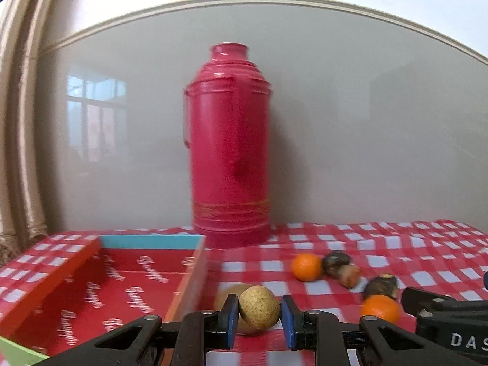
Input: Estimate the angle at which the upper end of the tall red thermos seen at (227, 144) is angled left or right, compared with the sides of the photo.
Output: left by 1°
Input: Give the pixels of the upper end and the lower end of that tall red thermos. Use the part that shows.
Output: (228, 42) and (231, 248)
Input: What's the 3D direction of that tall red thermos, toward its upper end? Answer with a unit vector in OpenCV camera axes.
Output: x=-0.02, y=-0.99, z=-0.16
